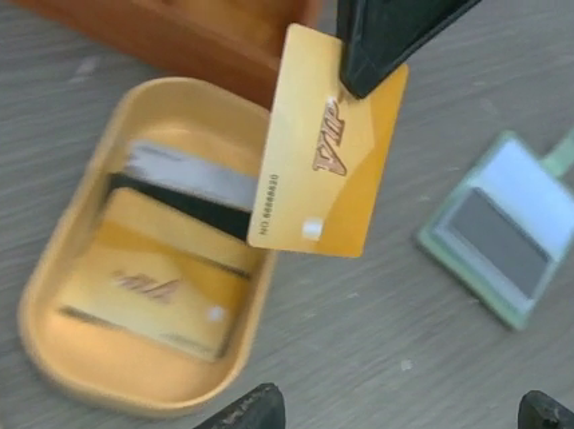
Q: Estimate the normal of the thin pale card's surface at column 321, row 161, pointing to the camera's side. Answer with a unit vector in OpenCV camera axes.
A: (0.35, 0.26, -0.90)
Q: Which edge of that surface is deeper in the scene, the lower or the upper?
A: lower
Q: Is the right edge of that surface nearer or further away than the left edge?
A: further away
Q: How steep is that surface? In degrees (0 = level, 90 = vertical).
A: 43 degrees
